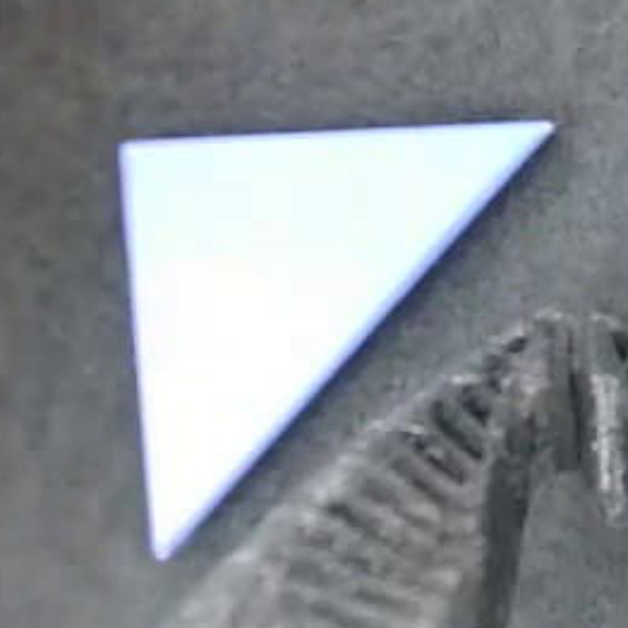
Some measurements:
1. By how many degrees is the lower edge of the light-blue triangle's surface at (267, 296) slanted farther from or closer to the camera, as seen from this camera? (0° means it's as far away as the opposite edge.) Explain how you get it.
Normal (right, down, forward): (-0.25, 0.09, -0.96)
Result: farther from the camera by 4 degrees
